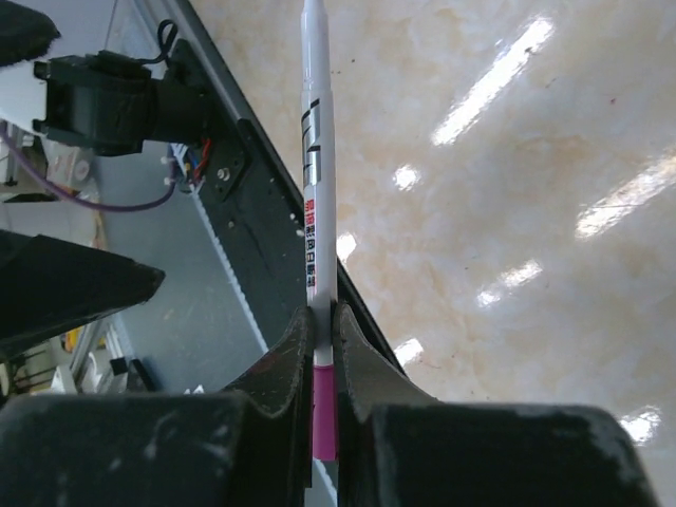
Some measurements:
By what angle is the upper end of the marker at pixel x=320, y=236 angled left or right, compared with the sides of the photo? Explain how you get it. Ends: upper x=315, y=0; lower x=325, y=460
Result: 1° left
